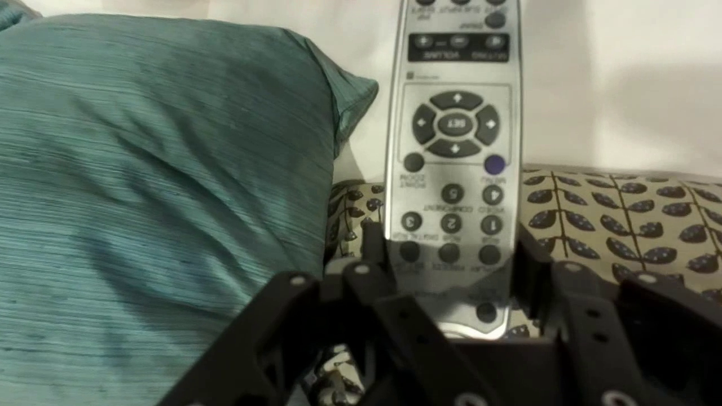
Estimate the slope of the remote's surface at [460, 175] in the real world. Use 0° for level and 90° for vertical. 20 degrees
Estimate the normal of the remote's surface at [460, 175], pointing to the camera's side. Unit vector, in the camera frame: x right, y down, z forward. [-0.11, -0.02, -0.99]
